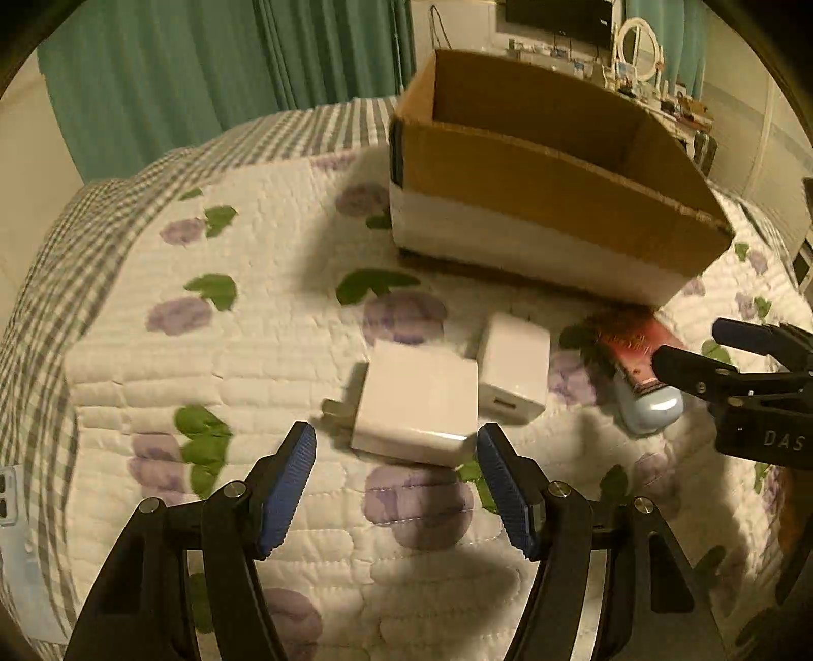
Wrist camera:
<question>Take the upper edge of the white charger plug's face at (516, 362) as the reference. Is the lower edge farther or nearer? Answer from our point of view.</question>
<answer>Nearer</answer>
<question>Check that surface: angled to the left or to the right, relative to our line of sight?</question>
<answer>Right</answer>
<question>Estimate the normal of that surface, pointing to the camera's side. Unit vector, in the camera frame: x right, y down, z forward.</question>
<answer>x=0.09, y=-0.65, z=-0.76</answer>
